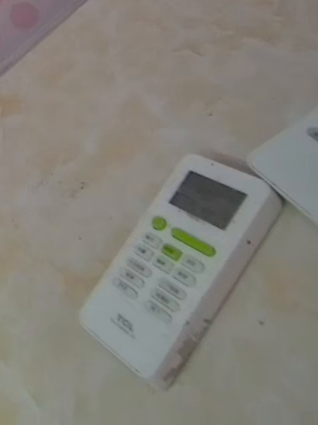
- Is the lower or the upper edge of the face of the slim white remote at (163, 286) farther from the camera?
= The upper edge
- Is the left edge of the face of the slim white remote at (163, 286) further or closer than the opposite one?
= Further
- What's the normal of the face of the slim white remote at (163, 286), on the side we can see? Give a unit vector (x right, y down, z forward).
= [-0.43, -0.48, -0.77]
